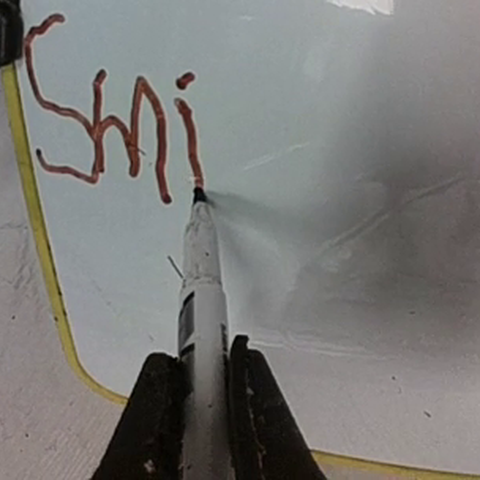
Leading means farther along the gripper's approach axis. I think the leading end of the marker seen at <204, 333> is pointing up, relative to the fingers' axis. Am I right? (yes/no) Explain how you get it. Ends: upper <199, 188>; lower <209, 479>
Axis, lower to upper (right, down, forward): x=-0.08, y=-0.54, z=0.84
Fingers: x=-0.06, y=-0.65, z=0.76
Result: no
